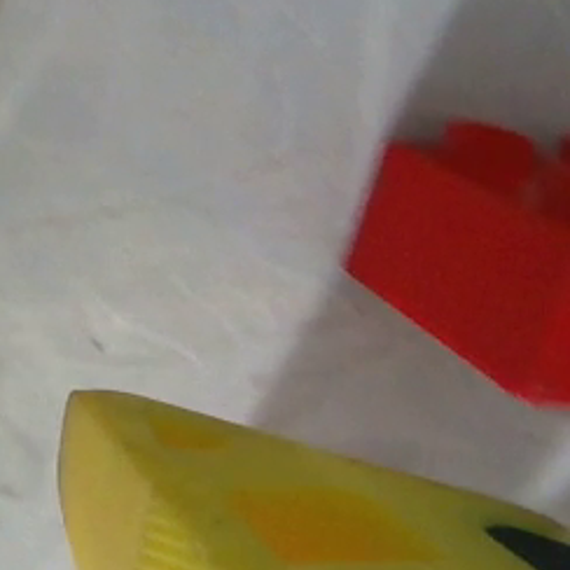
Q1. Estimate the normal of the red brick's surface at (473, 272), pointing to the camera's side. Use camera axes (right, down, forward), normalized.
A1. [-0.85, -0.03, -0.53]

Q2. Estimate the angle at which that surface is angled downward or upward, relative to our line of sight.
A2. 2° up

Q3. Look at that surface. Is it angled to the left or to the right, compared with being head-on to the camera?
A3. Left

